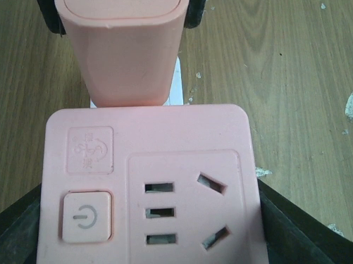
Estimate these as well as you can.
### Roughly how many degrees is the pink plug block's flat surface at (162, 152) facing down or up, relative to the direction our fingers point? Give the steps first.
Normal (right, down, forward): x=0.14, y=-0.19, z=-0.97
Fingers: x=-0.08, y=-0.54, z=0.84
Result: 43 deg up

